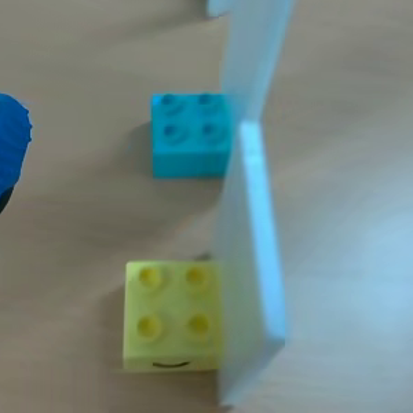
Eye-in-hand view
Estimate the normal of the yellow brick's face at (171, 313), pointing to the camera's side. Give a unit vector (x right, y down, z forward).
(0.08, -0.46, -0.88)
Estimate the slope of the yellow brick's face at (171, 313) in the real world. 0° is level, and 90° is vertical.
3°
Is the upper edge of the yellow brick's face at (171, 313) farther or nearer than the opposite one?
farther
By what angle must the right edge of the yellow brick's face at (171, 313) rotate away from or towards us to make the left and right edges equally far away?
turn it 2° towards us
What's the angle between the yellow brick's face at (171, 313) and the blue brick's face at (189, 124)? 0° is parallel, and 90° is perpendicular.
5°
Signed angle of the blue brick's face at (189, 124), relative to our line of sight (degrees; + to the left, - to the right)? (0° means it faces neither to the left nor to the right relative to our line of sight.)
-5
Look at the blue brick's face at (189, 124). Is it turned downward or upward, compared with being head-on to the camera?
upward
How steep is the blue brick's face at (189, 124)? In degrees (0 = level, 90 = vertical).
6°
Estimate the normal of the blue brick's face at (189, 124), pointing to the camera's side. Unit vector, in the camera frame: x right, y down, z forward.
(0.10, -0.39, -0.92)
